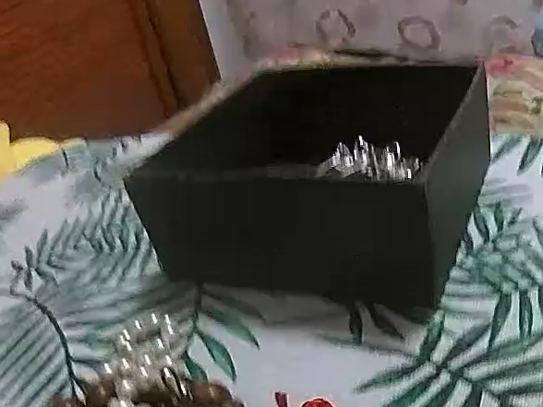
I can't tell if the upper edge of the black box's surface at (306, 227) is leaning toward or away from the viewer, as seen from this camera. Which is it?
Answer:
Toward the viewer.
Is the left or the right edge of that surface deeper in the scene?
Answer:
The left edge.
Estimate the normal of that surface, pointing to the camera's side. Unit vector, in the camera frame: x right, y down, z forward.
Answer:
[-0.43, 0.54, -0.72]
